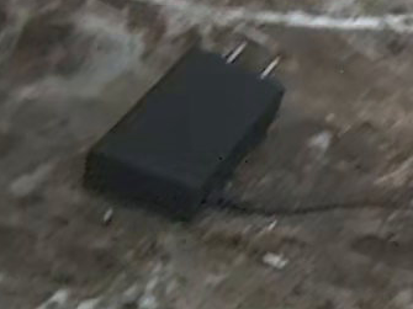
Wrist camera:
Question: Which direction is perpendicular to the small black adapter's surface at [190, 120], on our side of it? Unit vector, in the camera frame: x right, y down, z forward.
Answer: (0.11, -0.51, -0.85)

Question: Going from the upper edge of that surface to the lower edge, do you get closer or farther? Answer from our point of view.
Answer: Closer

